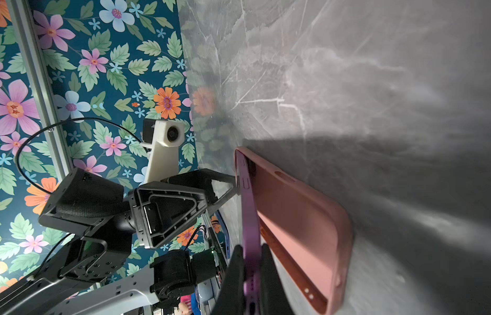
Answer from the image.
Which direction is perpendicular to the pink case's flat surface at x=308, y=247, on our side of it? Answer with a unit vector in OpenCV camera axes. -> (-0.90, 0.20, -0.39)
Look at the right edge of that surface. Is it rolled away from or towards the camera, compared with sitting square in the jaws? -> towards the camera
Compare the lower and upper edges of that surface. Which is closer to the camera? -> the upper edge
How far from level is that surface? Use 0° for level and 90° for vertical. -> 3 degrees
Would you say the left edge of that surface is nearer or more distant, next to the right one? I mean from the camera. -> more distant
